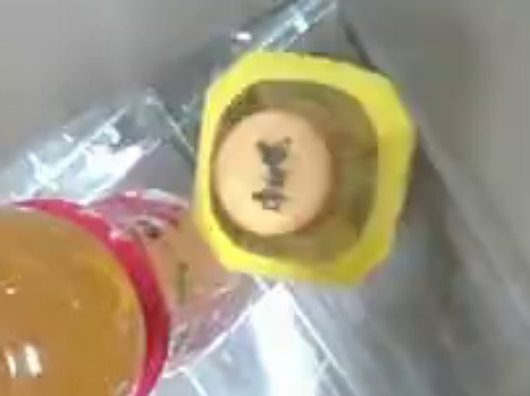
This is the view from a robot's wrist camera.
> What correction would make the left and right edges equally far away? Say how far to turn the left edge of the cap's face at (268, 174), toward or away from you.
turn it toward me by 4°
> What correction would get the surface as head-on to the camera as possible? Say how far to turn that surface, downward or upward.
turn it up by 1°
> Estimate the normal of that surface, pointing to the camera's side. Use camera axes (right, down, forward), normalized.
x=-0.08, y=0.04, z=-1.00
